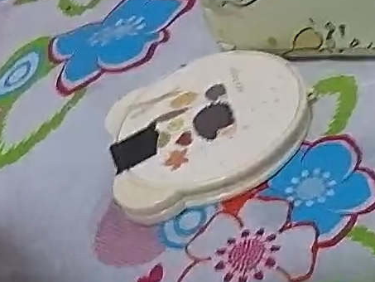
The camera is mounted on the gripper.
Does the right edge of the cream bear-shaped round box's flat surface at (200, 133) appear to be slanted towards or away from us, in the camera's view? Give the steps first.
Normal (right, down, forward): x=-0.33, y=-0.70, z=-0.63
Result: towards us
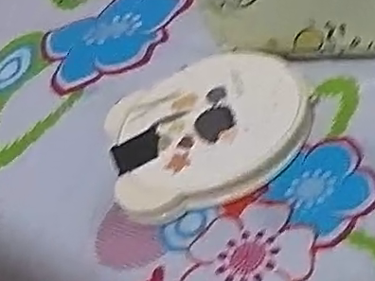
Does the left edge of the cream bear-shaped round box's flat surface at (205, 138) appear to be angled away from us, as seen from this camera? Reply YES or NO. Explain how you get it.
Normal (right, down, forward): x=-0.34, y=-0.70, z=-0.63
Result: YES
